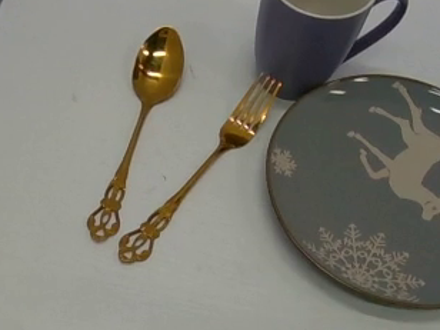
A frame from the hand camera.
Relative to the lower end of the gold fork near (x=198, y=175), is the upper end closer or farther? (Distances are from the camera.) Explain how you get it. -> Ends: upper (x=279, y=81); lower (x=122, y=262)
Axis, lower to upper (right, down, forward): x=0.56, y=-0.65, z=0.50
Result: farther
